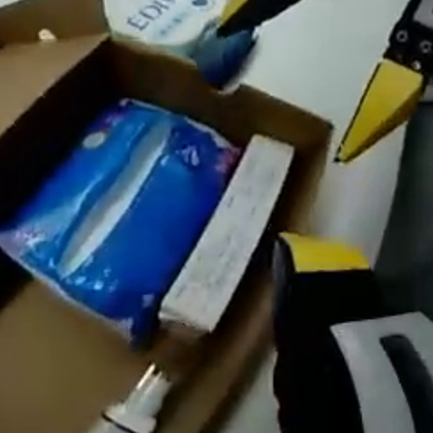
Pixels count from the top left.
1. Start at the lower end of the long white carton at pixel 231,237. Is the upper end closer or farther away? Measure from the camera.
Farther away.
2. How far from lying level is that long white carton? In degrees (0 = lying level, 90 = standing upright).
1 degree.
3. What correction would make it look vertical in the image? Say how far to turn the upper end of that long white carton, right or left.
Turn it left by 27 degrees.
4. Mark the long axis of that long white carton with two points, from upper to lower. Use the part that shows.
275,140 and 178,329
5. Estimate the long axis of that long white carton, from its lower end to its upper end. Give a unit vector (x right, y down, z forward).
[0.41, -0.80, 0.43]
